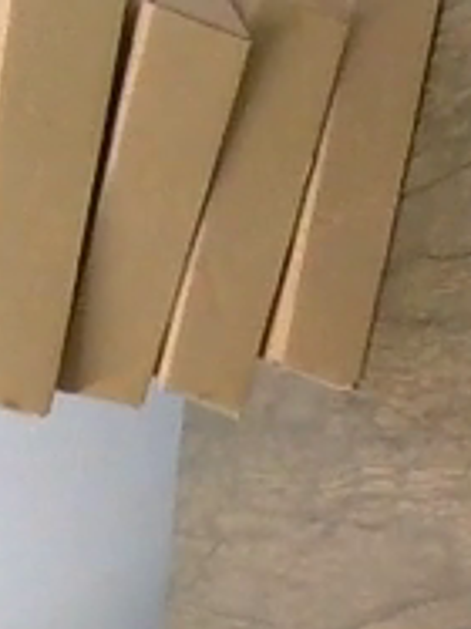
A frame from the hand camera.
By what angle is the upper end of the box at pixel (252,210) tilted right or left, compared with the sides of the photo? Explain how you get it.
Ends: upper (316,4); lower (193,401)
Result: right by 17 degrees
